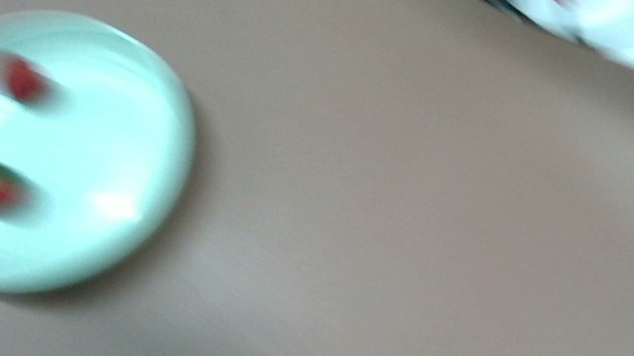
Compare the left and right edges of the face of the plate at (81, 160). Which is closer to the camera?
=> Right.
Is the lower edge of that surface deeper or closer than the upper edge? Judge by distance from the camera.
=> Closer.
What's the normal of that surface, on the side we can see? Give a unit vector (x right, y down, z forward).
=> [-0.19, -0.48, -0.86]
